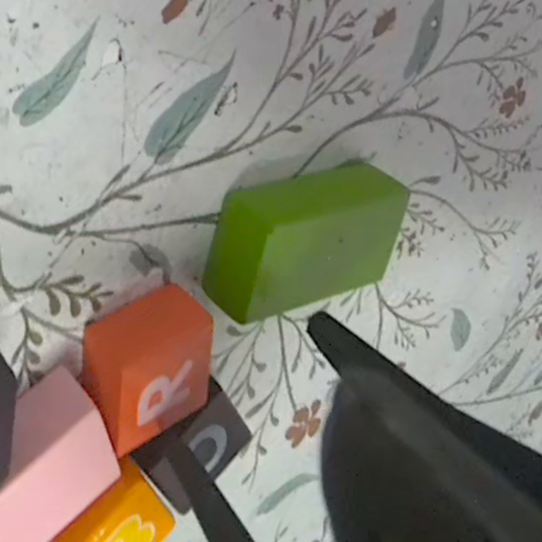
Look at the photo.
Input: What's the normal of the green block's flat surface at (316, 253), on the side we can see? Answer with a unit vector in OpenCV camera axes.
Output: [0.69, 0.55, -0.47]
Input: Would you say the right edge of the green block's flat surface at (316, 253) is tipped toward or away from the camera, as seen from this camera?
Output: away
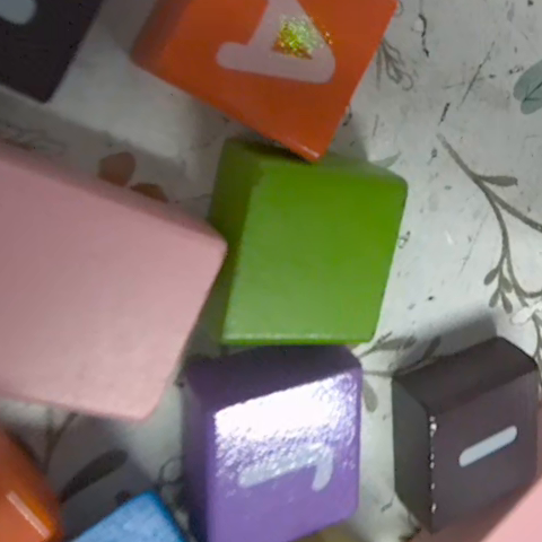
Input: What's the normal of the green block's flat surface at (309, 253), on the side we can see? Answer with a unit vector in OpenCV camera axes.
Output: [0.36, 0.35, -0.86]
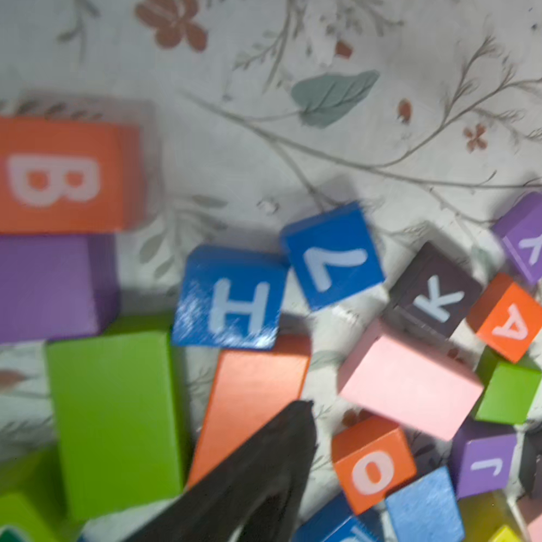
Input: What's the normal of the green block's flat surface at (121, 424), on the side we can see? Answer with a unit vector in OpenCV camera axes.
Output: [-0.12, 0.32, -0.94]
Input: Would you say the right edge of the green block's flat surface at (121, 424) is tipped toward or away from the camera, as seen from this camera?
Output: toward
